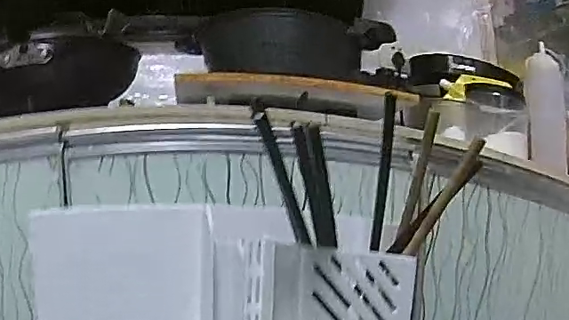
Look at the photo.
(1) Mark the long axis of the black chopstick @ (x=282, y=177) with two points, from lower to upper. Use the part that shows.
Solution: (x=304, y=245) and (x=256, y=109)
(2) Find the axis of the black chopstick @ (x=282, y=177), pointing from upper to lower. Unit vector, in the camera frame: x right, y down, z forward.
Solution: (0.25, 0.87, 0.43)
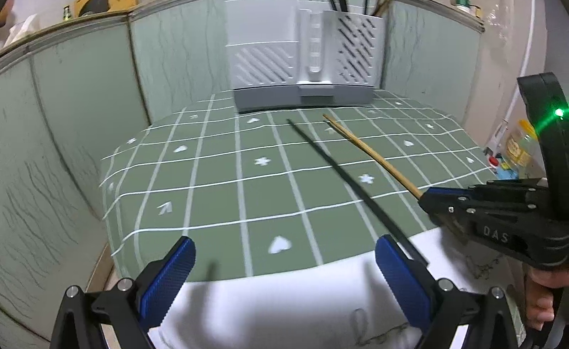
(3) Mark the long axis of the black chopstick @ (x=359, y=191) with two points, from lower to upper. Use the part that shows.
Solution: (x=425, y=267) and (x=287, y=119)
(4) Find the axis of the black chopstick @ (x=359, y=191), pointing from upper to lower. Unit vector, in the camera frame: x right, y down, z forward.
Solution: (0.41, 0.59, -0.70)
